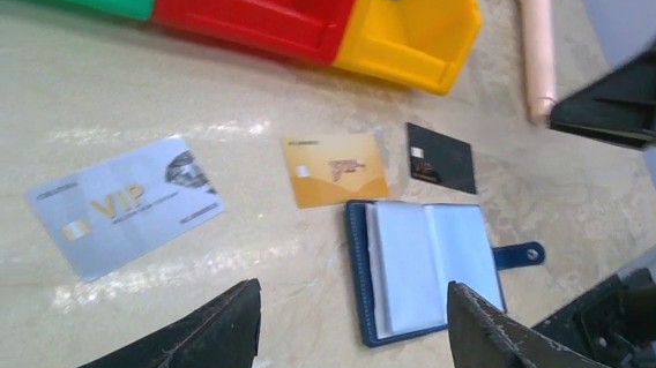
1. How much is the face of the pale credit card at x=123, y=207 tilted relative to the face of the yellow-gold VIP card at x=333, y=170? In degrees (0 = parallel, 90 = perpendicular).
0°
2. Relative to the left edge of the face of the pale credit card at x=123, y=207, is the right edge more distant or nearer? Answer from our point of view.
more distant
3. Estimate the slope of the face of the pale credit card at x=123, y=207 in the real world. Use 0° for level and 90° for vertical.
0°
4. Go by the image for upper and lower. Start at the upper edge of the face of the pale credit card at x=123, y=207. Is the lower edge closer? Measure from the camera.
yes
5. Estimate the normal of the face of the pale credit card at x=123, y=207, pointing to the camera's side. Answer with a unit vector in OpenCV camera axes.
[0.51, -0.32, -0.80]
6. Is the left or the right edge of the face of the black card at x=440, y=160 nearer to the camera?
the left edge
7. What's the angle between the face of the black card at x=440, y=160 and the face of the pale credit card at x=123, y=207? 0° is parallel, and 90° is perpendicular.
0°
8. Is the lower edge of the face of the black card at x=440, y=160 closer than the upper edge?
yes
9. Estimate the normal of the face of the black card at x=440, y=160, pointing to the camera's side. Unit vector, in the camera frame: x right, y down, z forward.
[0.51, -0.32, -0.80]
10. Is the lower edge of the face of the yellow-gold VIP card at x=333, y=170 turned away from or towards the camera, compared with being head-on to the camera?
towards the camera
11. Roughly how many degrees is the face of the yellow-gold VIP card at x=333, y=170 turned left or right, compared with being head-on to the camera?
34° right
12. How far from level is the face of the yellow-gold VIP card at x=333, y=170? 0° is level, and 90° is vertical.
0°
